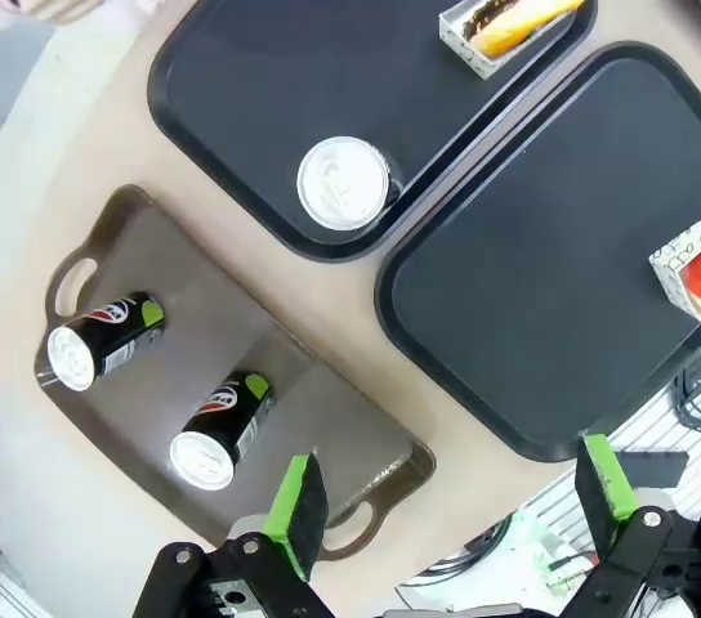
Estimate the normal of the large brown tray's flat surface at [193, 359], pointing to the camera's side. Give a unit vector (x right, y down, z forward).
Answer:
(-0.16, 0.30, -0.94)
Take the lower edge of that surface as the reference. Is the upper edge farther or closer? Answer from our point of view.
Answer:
closer
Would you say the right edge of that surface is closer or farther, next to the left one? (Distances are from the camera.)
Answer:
closer
